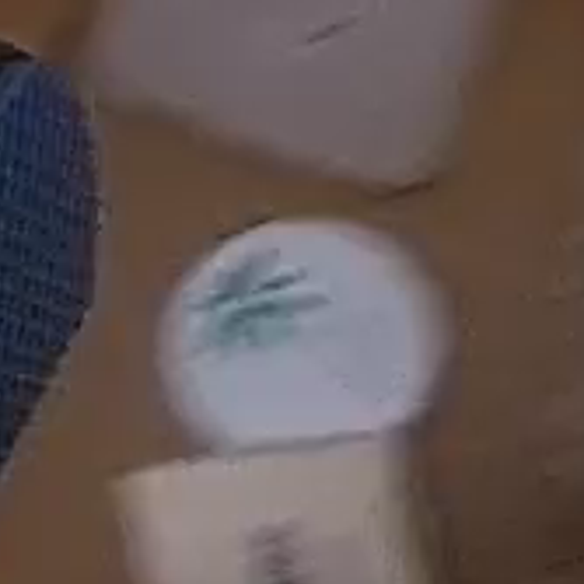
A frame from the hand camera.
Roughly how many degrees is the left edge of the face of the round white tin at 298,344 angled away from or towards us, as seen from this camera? away from us by 8°
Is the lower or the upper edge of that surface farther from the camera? the upper edge
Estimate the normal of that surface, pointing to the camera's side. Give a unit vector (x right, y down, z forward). (-0.13, -0.34, -0.93)
